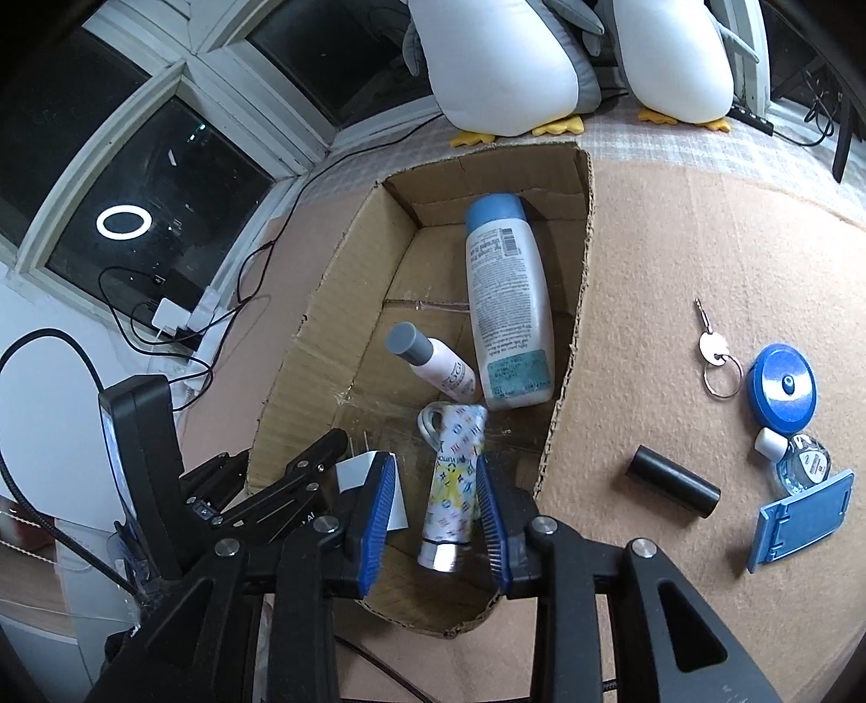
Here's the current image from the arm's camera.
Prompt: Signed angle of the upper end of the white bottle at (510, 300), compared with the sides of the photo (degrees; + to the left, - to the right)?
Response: 7

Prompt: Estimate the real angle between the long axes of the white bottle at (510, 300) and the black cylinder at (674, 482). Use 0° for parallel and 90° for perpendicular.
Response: 56 degrees.

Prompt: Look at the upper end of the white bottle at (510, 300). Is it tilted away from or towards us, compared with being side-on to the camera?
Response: Away.

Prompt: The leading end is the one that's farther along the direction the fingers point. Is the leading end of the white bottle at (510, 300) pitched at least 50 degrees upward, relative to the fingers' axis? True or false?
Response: True.

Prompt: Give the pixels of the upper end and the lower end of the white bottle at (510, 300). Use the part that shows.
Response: (494, 194) and (520, 408)

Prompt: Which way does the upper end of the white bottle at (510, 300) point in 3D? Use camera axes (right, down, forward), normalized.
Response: x=0.00, y=-0.94, z=0.35

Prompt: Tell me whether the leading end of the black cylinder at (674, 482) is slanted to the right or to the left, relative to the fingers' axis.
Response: Left.

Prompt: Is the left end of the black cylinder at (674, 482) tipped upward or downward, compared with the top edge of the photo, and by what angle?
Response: 29 degrees up.

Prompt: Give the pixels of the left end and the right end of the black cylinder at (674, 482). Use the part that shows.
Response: (632, 459) and (715, 505)

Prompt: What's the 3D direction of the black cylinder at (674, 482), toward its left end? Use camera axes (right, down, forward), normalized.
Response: x=-0.73, y=-0.37, z=0.57

